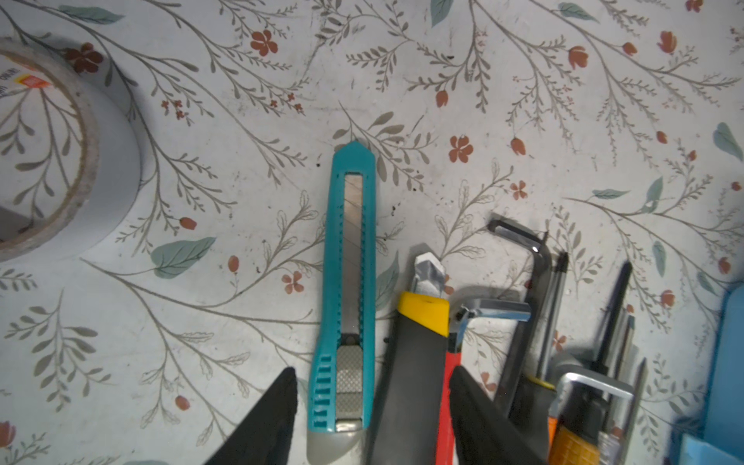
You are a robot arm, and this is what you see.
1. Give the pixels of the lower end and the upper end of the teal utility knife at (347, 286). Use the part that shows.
(338, 464) and (355, 141)
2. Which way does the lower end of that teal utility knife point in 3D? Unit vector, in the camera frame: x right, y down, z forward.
x=-0.05, y=1.00, z=-0.07
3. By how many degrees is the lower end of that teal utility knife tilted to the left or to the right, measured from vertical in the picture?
To the left by 3°.
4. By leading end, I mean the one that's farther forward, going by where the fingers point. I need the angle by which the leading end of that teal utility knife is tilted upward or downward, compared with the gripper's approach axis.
Upward by 60°.
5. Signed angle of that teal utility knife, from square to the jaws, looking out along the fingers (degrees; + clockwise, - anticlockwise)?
4
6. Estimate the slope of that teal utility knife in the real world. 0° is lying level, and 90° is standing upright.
1°.
